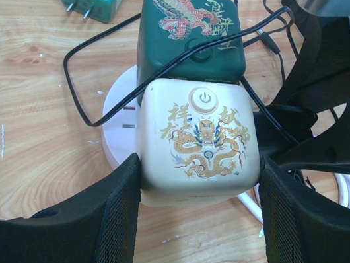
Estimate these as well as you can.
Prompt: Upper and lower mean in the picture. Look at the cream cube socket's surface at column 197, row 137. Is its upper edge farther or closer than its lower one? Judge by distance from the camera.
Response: Farther.

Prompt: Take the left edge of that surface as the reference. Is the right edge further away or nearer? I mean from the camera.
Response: Further away.

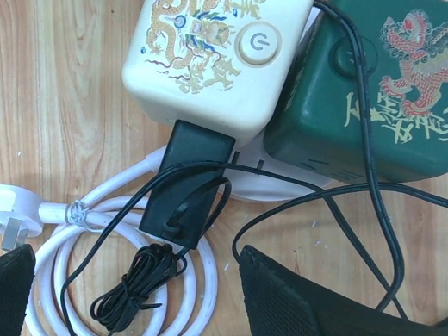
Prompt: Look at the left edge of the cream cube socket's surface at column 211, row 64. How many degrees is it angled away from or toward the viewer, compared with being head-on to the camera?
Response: 1° toward the viewer.

